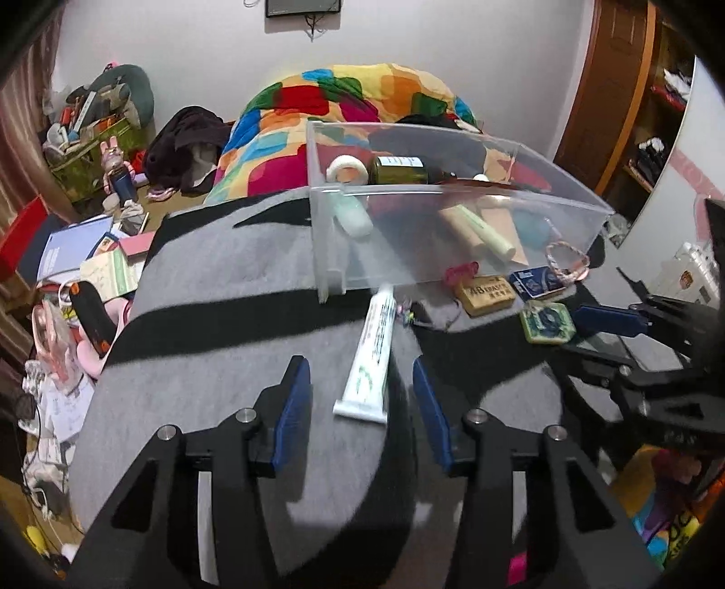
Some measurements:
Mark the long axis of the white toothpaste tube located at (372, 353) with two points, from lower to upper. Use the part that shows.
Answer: (358, 420) and (386, 285)
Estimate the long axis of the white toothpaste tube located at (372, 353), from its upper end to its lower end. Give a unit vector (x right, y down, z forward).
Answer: x=-0.20, y=0.73, z=-0.65
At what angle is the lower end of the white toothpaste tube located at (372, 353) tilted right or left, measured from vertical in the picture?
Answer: 12° left
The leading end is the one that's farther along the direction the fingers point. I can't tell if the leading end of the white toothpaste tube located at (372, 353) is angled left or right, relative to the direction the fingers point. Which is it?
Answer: Right
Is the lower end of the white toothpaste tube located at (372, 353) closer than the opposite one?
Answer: Yes
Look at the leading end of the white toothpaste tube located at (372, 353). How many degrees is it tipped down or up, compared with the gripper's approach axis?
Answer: 33° up
